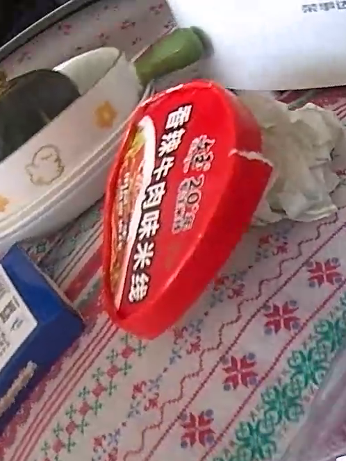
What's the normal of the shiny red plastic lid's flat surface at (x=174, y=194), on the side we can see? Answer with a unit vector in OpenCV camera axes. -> x=-0.80, y=-0.26, z=-0.53
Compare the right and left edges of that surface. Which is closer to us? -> right
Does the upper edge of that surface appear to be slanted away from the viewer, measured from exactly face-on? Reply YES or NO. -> YES
